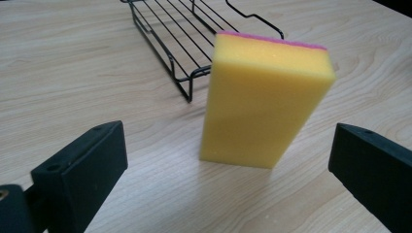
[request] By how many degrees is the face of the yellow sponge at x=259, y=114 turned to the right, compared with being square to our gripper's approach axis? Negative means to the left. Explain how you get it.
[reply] Normal (right, down, forward): (-0.09, 0.75, -0.66)
Fingers: (0.00, -0.30, 0.95)
Result: -6
